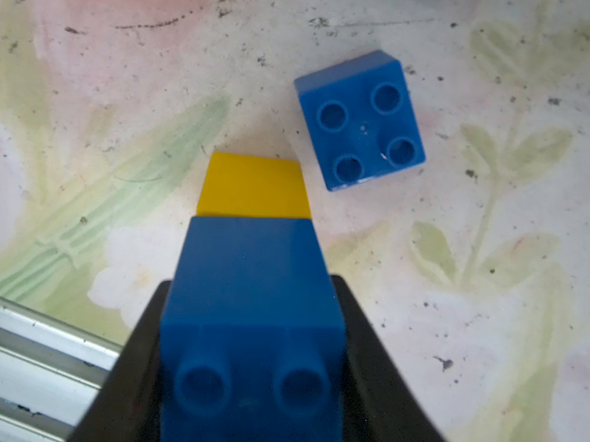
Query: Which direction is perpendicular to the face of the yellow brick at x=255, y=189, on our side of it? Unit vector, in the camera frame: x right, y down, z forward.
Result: x=0.10, y=-0.88, z=-0.46
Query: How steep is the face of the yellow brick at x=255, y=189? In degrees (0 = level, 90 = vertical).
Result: 88 degrees
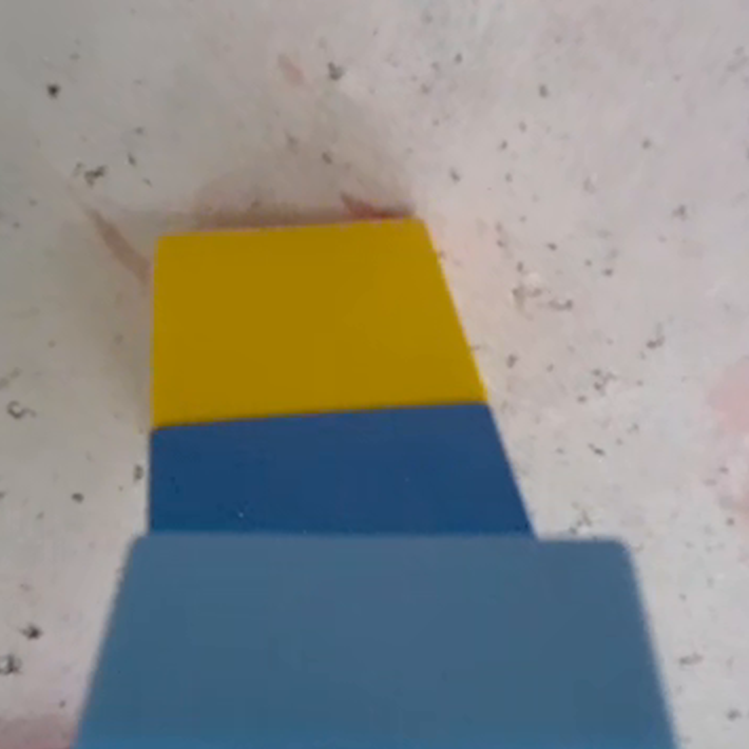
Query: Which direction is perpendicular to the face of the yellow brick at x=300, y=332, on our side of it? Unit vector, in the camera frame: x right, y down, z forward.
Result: x=-0.02, y=-0.86, z=-0.51
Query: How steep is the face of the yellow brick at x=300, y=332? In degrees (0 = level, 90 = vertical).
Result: 85 degrees
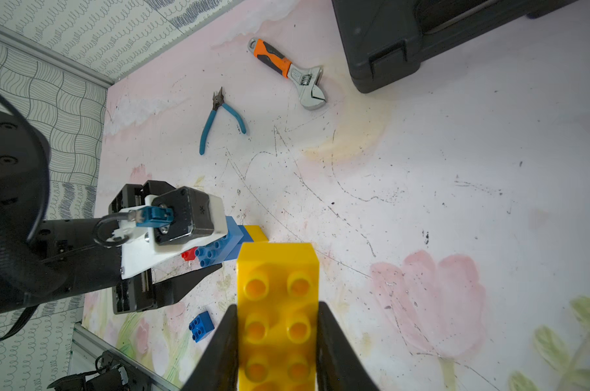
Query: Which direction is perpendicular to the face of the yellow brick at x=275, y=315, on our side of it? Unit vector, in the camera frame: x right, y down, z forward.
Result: x=0.12, y=0.04, z=-0.99
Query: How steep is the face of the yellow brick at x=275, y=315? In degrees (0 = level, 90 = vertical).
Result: 34 degrees
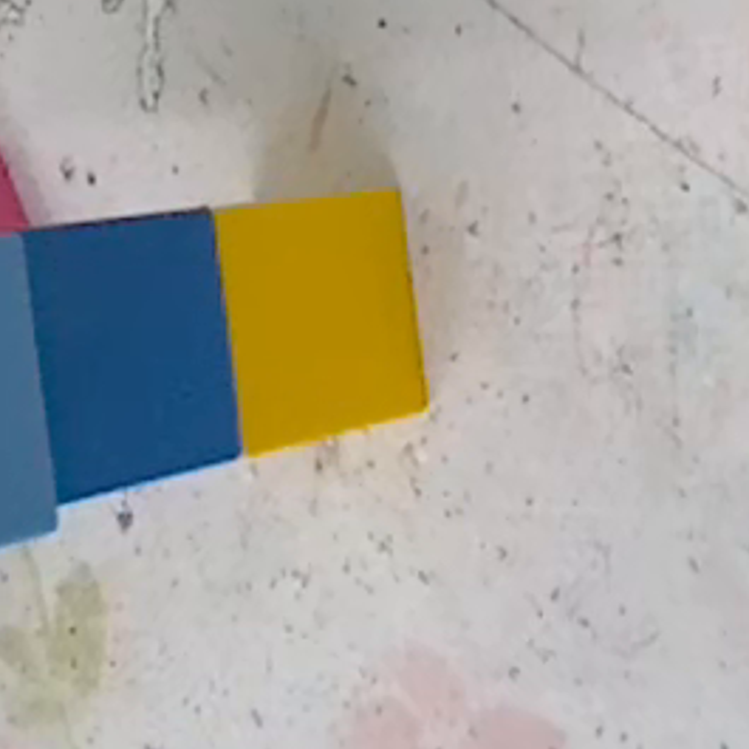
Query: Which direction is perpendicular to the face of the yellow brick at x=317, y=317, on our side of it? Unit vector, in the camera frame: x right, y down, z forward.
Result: x=0.75, y=-0.03, z=-0.66
